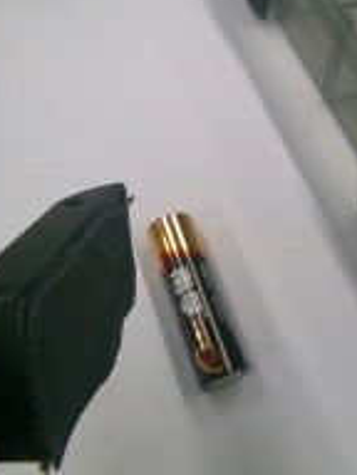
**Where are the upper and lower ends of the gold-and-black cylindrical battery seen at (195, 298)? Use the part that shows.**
(168, 215) and (224, 385)

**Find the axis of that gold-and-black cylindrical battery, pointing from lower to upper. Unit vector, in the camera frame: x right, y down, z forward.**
(-0.28, -0.85, 0.44)

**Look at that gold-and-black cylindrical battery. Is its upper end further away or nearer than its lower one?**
further away

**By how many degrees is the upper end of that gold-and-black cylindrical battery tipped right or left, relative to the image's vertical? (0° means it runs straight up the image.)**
18 degrees left

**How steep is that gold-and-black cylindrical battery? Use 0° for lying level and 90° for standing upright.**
1 degree

